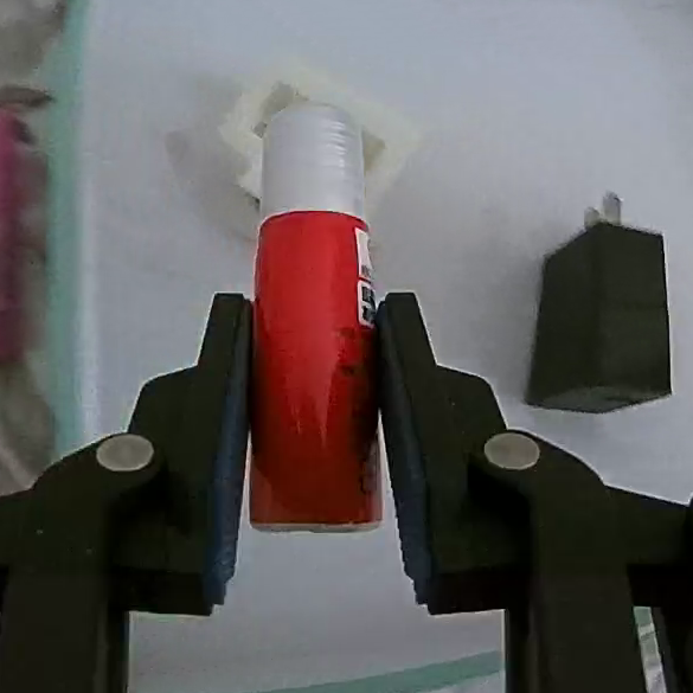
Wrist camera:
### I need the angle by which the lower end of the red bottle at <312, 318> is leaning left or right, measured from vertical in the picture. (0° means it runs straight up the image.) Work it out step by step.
Ends: lower <310, 529>; upper <313, 104>
Result: 0 deg

